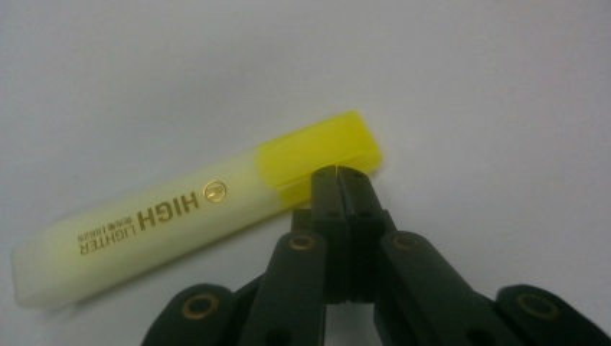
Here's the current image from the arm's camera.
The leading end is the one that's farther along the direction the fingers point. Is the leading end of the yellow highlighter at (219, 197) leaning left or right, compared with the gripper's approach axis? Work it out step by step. Ends: right (369, 125); left (13, 294)
Axis, left to right (right, down, forward): (0.86, -0.42, 0.28)
Fingers: (0.00, -0.32, 0.95)
Result: Right
